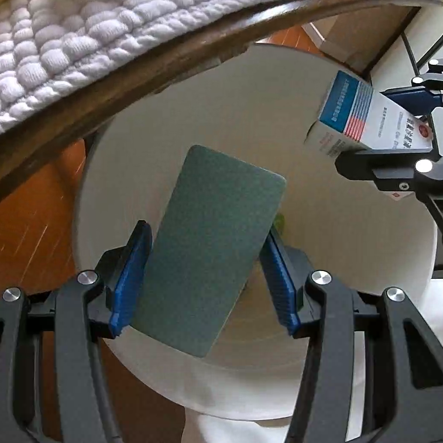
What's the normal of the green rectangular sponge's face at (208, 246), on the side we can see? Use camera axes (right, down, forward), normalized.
[-0.02, 0.09, -1.00]
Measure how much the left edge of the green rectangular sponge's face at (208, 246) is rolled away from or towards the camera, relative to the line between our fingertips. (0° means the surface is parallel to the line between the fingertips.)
6° away from the camera.
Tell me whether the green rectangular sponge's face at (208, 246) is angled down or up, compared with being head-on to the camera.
Down.
